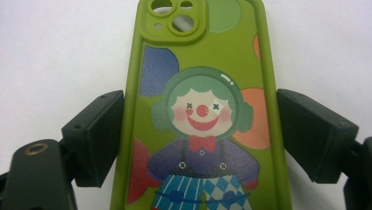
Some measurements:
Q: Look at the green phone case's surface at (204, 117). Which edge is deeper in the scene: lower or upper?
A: upper
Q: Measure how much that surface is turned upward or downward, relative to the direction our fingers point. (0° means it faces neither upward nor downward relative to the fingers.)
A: up by 36 deg
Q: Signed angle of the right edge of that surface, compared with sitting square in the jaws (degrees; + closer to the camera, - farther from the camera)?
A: 2
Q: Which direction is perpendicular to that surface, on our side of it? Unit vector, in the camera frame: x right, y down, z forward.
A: x=-0.03, y=-0.31, z=-0.95
